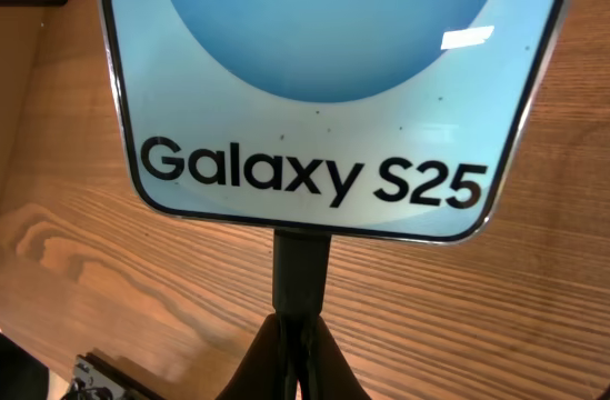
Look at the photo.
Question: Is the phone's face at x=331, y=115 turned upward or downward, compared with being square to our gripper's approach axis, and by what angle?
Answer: 1 degree downward

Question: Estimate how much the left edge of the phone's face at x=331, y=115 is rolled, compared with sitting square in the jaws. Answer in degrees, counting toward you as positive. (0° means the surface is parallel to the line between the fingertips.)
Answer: -6

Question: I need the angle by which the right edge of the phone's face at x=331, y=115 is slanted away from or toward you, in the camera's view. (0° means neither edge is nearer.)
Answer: 1 degree toward me

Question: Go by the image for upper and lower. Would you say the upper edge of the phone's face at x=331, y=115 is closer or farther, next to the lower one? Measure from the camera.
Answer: closer

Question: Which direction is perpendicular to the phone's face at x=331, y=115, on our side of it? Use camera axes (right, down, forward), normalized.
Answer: [-0.09, 0.42, -0.90]

